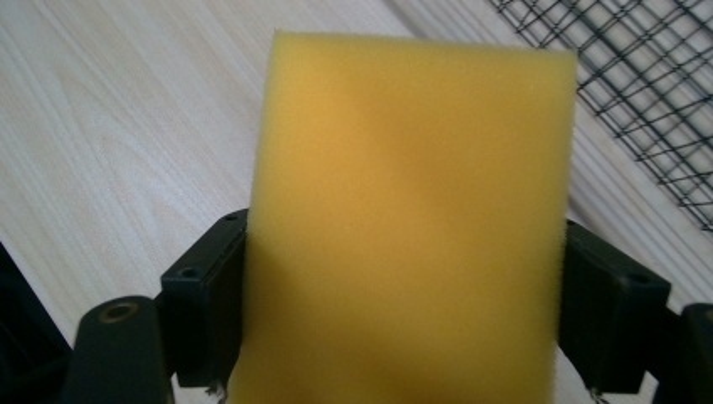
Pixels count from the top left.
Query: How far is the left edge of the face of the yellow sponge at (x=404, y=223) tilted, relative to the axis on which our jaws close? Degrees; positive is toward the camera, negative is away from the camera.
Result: -4
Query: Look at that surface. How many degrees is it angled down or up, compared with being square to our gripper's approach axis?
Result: 17 deg up
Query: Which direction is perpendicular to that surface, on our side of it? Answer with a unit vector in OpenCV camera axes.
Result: (-0.06, 0.01, -1.00)
